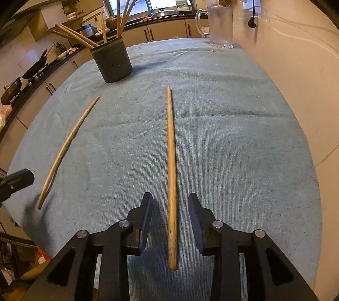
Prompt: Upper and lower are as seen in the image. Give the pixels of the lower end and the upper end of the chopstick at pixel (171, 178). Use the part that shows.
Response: (173, 269) and (169, 85)

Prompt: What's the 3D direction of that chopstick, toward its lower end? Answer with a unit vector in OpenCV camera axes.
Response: (0.02, 0.83, -0.56)

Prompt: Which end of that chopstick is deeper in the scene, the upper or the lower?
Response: the upper end

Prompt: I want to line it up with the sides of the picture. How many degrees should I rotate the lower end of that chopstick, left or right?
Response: turn it left by 1 degree

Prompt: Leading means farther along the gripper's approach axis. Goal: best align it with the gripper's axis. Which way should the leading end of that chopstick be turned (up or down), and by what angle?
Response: turn it down by 45 degrees

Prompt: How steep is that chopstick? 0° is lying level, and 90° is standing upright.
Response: 1 degree

